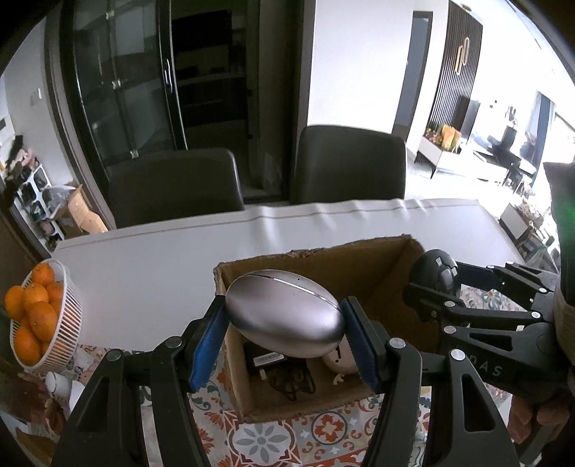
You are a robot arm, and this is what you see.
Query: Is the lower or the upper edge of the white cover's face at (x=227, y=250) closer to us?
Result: Lower.
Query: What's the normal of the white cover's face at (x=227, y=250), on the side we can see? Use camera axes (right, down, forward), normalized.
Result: [0.04, -0.68, -0.73]
